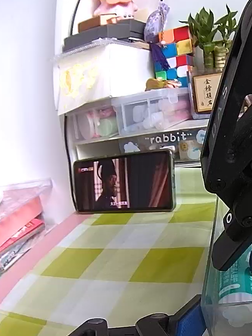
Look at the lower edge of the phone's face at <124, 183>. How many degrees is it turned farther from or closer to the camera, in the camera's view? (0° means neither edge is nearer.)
Farther from the camera by 6 deg.
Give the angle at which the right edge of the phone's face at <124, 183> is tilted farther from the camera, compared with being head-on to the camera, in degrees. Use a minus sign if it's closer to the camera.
-32
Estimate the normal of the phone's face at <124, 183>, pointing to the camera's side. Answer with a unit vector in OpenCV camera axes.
x=-0.53, y=0.04, z=-0.85
